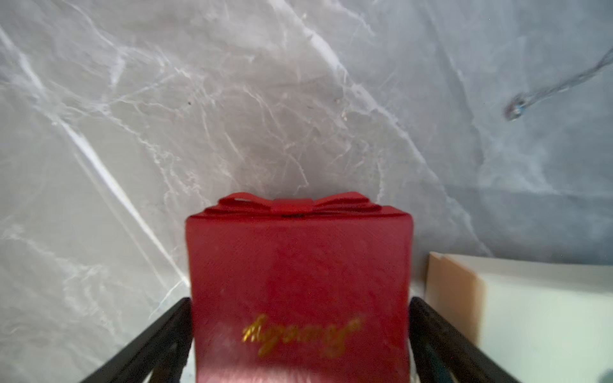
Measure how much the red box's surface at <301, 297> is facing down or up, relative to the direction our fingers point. 24 degrees up
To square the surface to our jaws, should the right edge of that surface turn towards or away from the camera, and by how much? 0 degrees
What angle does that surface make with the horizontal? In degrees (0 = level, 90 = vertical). 2 degrees
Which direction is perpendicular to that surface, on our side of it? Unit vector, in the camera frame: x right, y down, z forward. [0.02, 0.06, -1.00]
